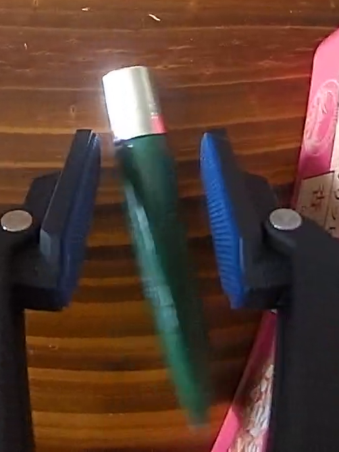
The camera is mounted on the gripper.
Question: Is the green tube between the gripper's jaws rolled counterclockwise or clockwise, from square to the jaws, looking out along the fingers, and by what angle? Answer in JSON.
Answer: {"direction": "counterclockwise", "degrees": 15}

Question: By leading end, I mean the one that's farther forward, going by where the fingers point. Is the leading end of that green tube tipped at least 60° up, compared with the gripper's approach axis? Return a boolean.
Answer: false

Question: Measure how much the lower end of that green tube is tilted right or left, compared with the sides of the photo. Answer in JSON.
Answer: {"direction": "right", "degrees": 13}

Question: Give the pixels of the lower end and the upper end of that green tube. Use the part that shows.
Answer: (205, 422) and (124, 67)

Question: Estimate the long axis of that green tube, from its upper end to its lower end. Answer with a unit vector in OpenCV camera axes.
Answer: x=0.22, y=0.97, z=0.06

